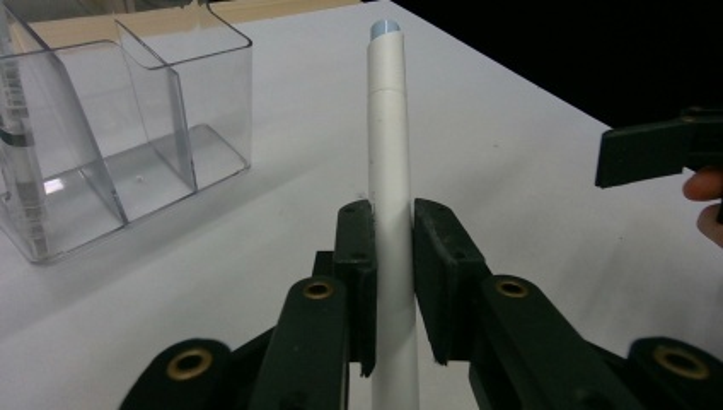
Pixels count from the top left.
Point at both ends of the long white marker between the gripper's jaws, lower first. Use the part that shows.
(x=402, y=409) and (x=382, y=19)
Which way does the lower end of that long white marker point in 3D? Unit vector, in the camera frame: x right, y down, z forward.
x=0.02, y=0.96, z=-0.29
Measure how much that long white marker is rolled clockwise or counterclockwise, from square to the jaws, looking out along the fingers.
2° counterclockwise.
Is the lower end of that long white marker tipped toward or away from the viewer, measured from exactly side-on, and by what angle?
20° toward the viewer.
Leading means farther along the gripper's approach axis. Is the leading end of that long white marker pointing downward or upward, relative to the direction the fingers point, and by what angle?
55° upward.
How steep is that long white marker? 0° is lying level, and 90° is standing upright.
25°.
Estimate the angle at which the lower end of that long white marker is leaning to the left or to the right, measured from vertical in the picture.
3° to the right.
